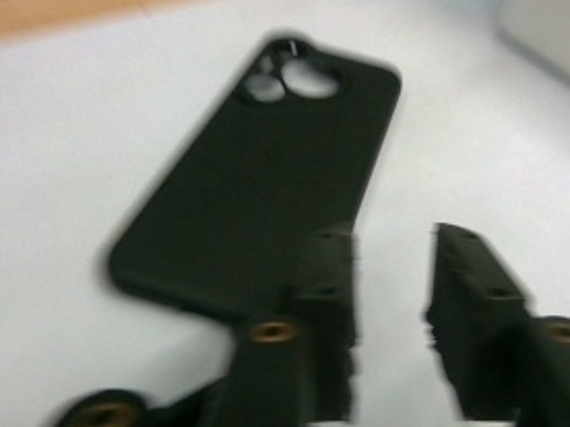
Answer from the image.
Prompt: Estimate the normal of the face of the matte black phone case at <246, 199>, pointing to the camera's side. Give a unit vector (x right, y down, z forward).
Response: x=0.02, y=-0.62, z=-0.78

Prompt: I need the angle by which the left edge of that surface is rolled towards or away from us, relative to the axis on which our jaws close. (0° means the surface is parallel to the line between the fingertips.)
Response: towards us by 8 degrees

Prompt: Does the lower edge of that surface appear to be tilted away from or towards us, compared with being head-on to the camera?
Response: towards us

